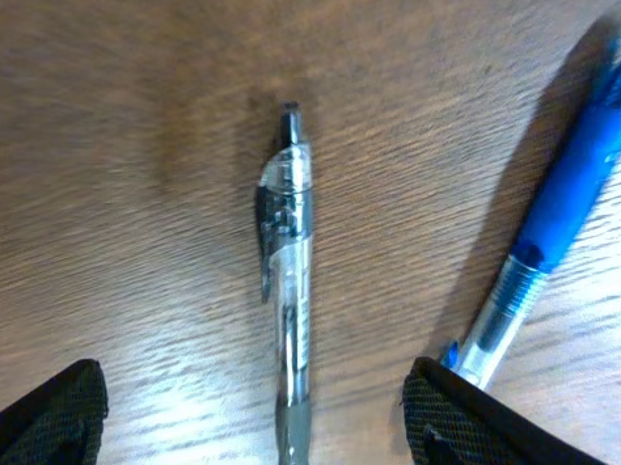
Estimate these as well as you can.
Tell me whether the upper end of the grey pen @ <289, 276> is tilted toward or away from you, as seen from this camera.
toward
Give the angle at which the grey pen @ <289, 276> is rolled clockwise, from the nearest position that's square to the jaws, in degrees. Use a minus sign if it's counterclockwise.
-4
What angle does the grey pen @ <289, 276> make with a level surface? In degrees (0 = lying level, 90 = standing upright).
1 degree
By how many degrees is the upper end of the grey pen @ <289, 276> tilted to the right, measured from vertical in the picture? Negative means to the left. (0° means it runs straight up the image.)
-2
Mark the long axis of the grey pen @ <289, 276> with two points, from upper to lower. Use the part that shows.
<283, 103> and <295, 464>
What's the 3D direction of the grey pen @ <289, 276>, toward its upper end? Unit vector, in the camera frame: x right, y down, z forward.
(-0.01, -0.89, -0.45)
